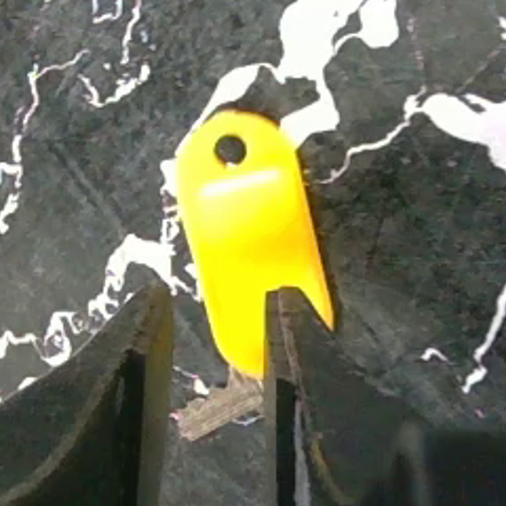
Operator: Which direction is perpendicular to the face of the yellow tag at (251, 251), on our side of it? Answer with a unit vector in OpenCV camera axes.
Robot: (-0.11, 0.37, -0.92)
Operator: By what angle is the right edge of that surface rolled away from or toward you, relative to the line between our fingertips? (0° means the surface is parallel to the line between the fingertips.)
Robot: 7° toward me.
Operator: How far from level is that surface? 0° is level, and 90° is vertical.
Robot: 31°.
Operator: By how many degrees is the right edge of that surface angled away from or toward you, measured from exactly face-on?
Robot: 7° toward me.
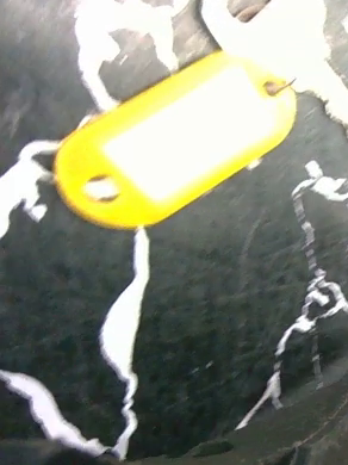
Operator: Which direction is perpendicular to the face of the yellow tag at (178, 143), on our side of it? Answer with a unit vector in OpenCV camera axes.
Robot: (0.10, 0.33, -0.94)
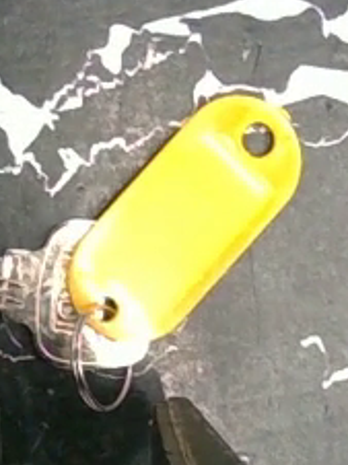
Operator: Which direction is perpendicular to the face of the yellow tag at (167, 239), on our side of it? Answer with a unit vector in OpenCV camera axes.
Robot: (0.13, 0.04, -0.99)
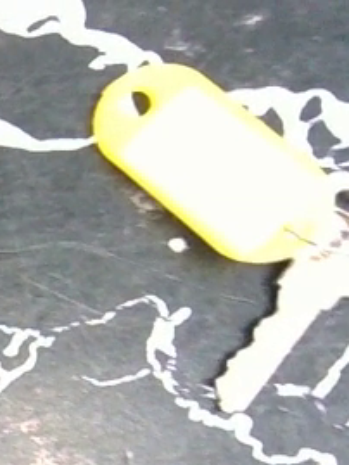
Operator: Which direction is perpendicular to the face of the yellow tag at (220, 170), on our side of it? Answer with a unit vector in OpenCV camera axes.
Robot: (0.44, -0.23, -0.87)
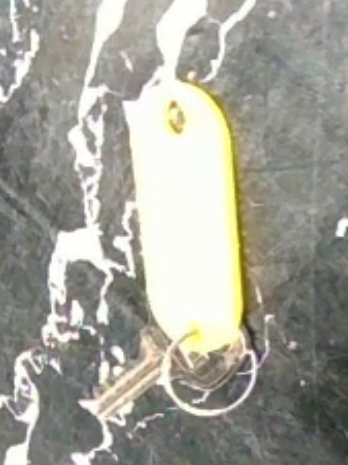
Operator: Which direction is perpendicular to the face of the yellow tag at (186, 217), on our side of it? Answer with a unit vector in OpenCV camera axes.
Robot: (-0.68, 0.19, -0.71)
